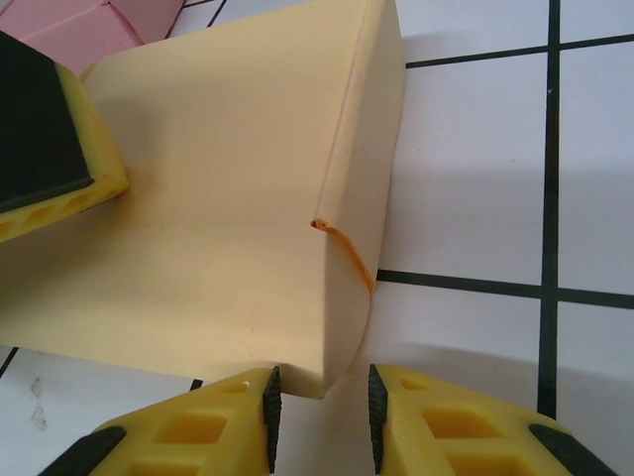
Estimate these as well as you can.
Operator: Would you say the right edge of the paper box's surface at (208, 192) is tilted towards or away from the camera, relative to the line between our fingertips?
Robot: towards the camera
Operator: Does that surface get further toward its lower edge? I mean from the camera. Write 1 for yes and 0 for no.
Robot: 0
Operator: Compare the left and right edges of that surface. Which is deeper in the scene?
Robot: the left edge
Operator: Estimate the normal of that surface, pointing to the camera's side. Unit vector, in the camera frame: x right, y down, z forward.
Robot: (-0.35, -0.44, -0.83)
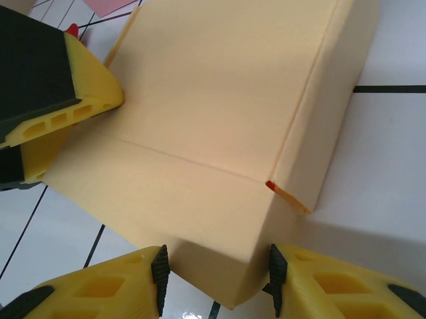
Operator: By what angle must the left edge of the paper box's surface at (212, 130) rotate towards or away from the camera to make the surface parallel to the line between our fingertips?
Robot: turn it towards the camera by 30 degrees
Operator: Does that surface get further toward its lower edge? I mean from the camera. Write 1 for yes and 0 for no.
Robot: 0
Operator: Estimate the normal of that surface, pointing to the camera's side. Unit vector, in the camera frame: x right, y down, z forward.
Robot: (-0.51, -0.36, -0.78)
